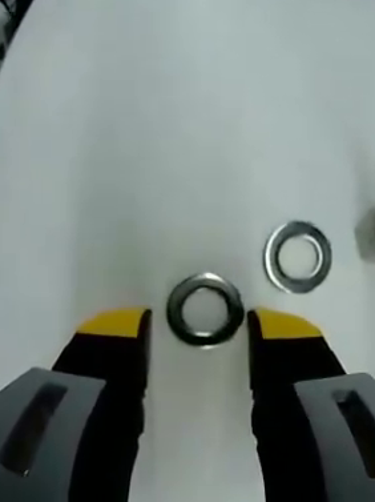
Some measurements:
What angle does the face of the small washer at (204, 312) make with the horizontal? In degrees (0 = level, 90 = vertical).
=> 1 degree
